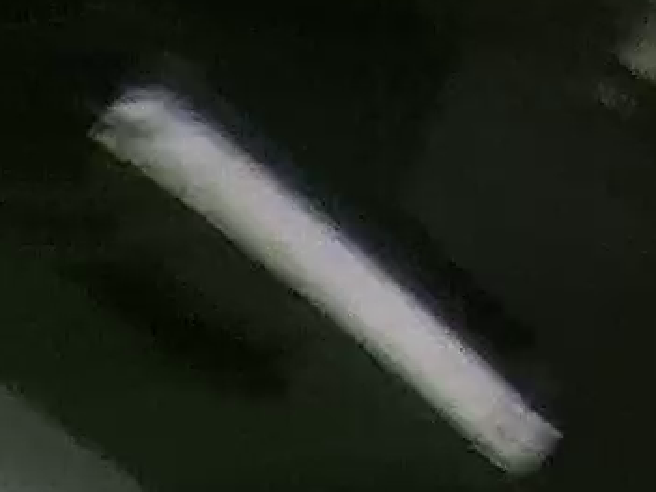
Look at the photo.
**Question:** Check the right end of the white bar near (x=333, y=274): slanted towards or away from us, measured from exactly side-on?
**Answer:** away

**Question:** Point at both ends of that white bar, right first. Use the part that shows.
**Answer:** (x=539, y=464) and (x=114, y=100)

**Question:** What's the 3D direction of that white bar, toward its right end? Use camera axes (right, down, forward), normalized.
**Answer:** (0.73, 0.66, 0.18)

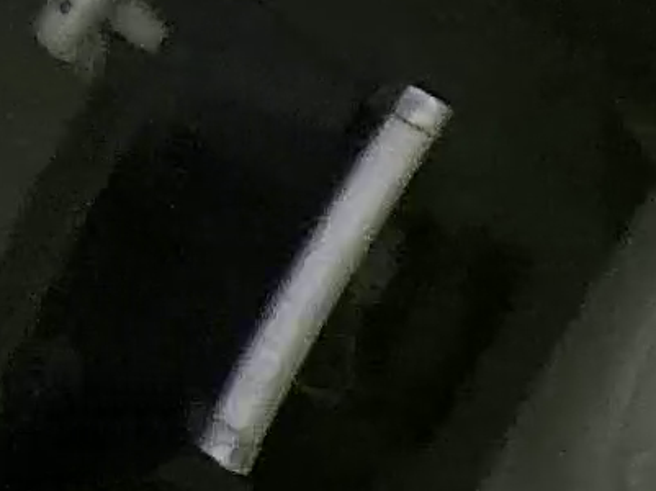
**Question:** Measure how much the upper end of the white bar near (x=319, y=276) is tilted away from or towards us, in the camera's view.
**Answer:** 0 degrees

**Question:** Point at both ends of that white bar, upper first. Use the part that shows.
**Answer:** (x=433, y=95) and (x=220, y=465)

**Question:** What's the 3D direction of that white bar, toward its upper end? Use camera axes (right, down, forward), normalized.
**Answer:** (0.54, -0.84, 0.02)

